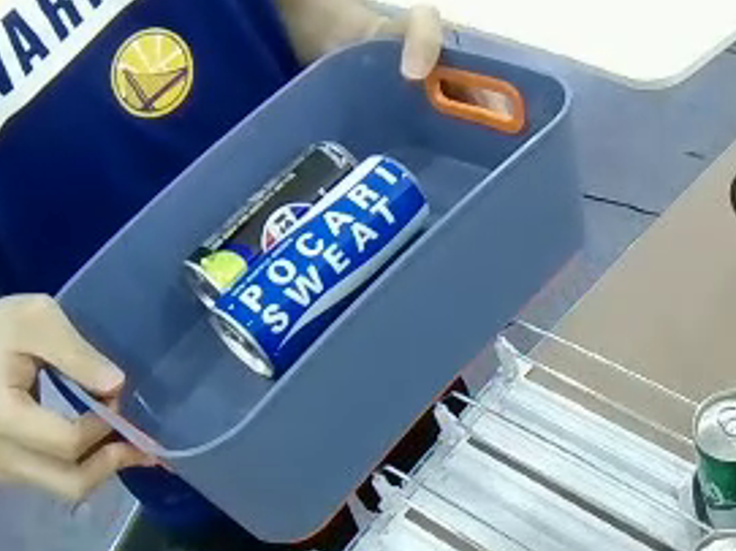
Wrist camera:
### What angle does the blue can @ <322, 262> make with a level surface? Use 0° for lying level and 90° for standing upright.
3°.

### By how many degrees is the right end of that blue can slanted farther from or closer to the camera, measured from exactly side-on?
15° farther from the camera.

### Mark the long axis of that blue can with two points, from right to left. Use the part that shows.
<413, 174> and <234, 353>

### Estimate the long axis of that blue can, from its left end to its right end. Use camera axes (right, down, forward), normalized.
(0.68, -0.68, 0.28)

